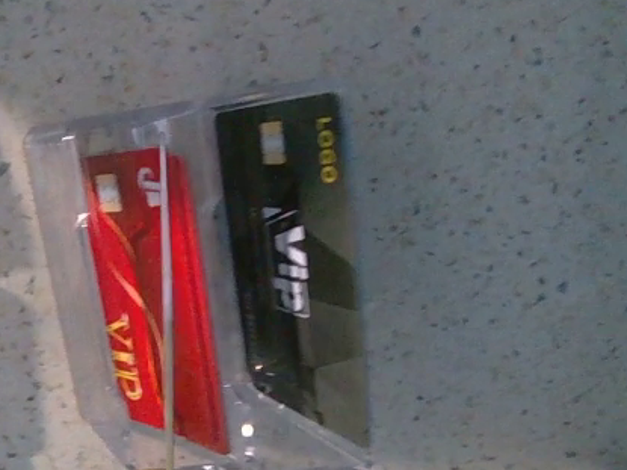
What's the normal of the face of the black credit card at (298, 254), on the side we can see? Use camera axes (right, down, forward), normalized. [-0.74, 0.21, -0.64]
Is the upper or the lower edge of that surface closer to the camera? Upper.
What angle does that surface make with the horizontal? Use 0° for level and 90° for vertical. 66 degrees.
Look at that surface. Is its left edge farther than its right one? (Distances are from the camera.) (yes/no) Yes.
